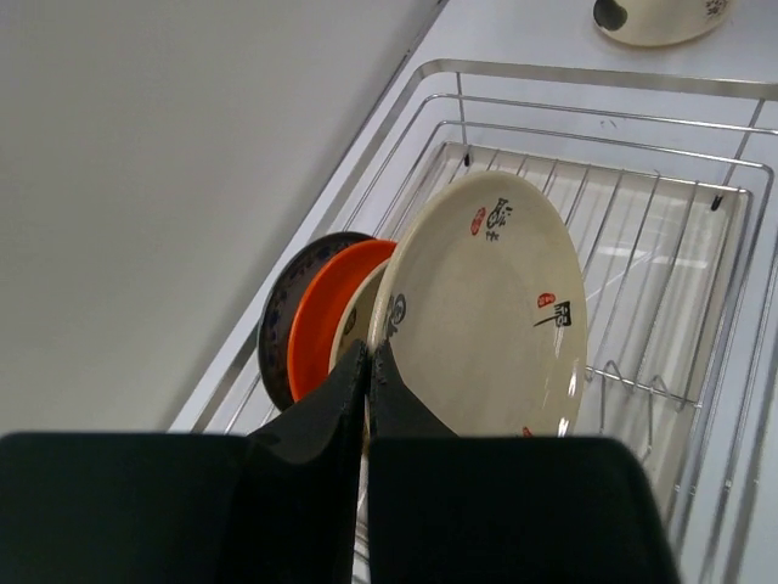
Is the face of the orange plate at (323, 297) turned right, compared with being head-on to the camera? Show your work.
Normal (right, down, forward): x=0.63, y=0.01, z=-0.78
Result: Yes.
